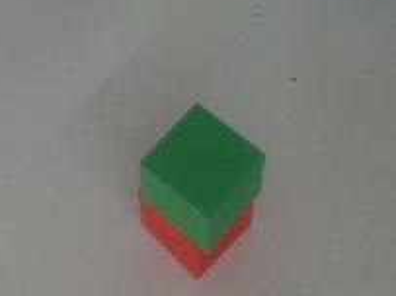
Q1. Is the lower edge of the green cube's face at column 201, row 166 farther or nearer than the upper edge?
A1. nearer

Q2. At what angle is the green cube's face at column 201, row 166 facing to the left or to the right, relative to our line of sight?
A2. left by 3°

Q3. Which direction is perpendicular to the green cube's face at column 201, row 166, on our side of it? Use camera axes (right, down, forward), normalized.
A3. (-0.04, -0.43, -0.90)

